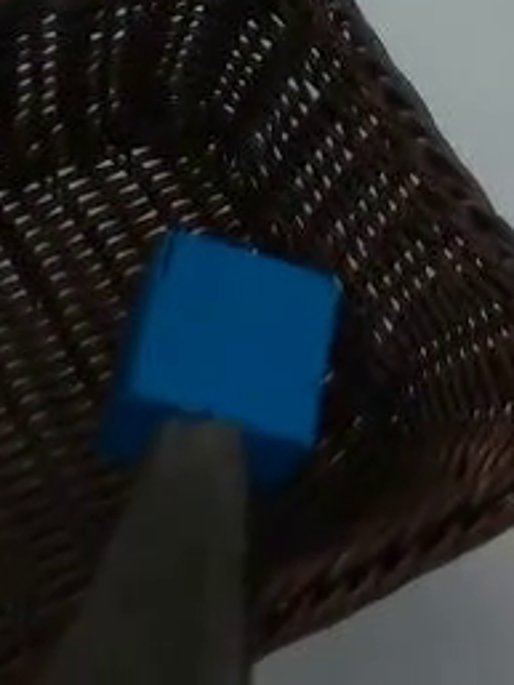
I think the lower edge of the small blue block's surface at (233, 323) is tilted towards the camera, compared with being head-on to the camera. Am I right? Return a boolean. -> true
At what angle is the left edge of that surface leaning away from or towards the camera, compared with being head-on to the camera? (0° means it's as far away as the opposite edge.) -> 10 deg towards the camera
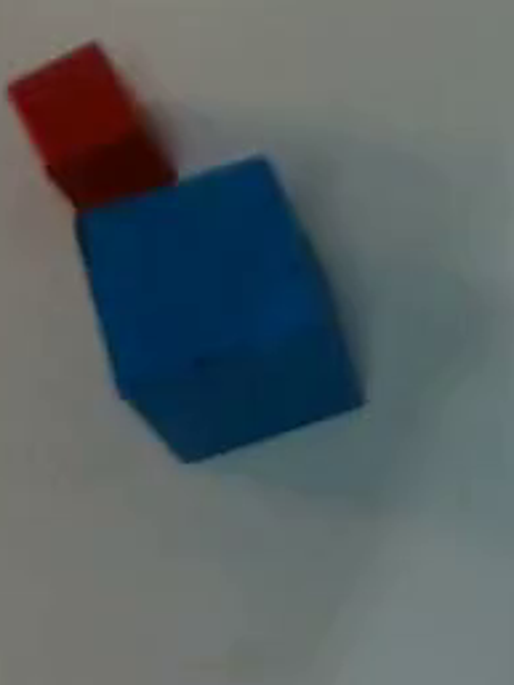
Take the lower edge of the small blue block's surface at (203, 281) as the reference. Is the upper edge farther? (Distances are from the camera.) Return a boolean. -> true
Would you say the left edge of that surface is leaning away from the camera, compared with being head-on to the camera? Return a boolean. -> true
